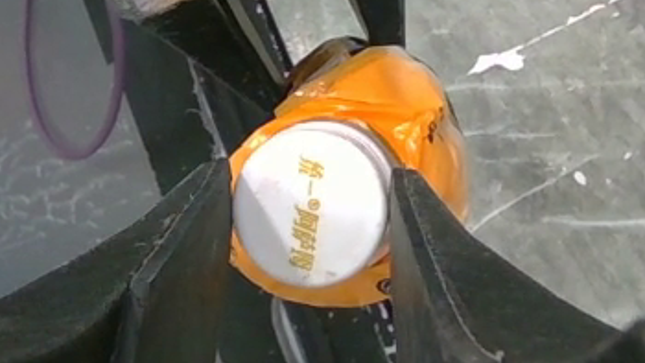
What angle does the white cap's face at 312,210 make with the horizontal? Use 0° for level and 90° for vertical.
17°.
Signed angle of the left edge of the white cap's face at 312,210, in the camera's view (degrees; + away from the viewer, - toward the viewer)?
7
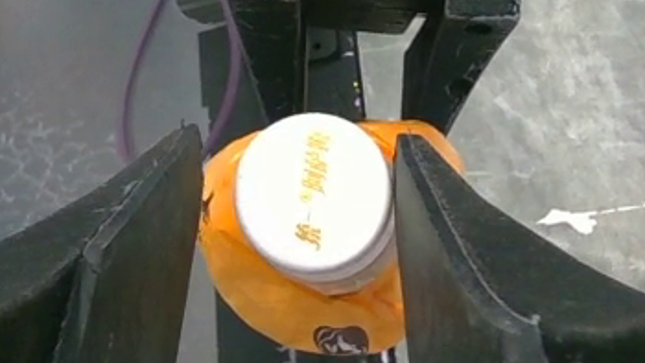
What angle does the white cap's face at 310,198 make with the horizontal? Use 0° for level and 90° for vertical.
17°.
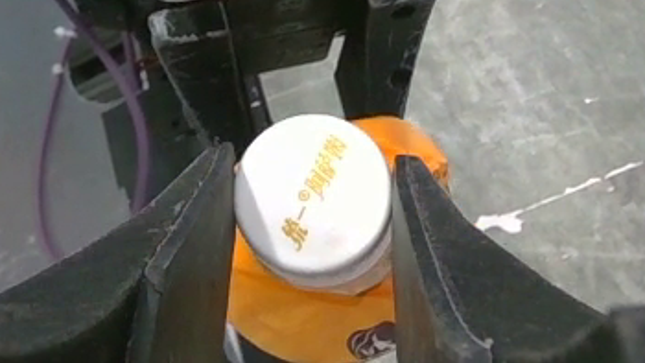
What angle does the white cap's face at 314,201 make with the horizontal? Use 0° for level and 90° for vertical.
12°.
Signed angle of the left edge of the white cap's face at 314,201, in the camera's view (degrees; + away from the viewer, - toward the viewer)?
8
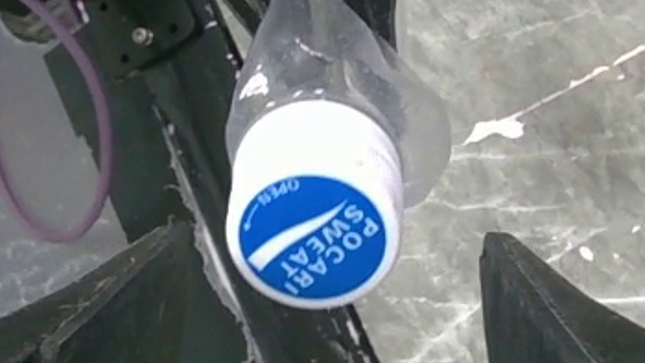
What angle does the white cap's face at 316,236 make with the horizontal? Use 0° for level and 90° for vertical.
33°.
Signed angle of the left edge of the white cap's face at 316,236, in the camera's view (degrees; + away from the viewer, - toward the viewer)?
0
